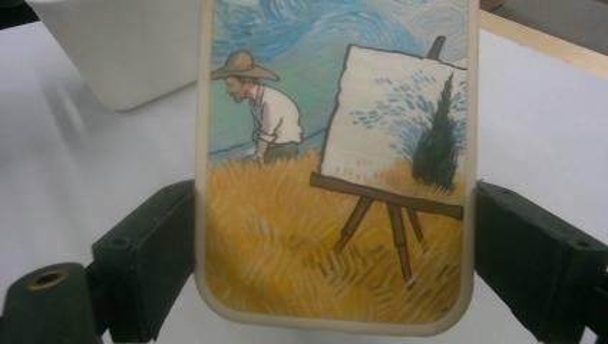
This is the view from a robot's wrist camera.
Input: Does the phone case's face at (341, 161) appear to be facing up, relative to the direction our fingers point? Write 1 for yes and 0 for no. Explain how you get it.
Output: Normal (right, down, forward): x=-0.01, y=0.01, z=-1.00
Fingers: x=-0.01, y=-0.31, z=0.95
Result: 1
